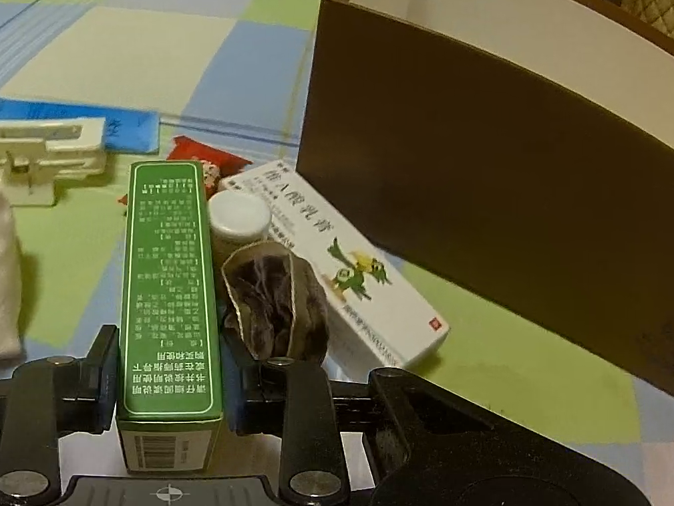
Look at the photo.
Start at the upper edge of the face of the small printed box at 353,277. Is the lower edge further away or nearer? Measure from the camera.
Nearer
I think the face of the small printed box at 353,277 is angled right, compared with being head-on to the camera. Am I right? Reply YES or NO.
YES
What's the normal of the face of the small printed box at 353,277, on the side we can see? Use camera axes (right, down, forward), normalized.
(0.21, -0.65, -0.73)
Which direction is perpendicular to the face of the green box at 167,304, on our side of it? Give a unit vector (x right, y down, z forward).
(0.19, -0.60, -0.78)
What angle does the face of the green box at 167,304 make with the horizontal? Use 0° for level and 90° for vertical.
3°
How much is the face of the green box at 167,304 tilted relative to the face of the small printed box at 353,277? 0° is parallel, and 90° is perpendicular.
4°
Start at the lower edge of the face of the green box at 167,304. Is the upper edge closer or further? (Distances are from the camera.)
Further
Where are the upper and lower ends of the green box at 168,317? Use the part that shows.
164,161 and 171,472
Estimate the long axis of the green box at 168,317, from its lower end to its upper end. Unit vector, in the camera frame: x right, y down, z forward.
(-0.23, -0.80, 0.56)
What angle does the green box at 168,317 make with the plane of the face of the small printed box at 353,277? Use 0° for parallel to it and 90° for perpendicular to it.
4°
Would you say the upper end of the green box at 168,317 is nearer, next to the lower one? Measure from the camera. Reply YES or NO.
NO
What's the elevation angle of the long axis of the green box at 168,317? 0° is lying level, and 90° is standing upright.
3°
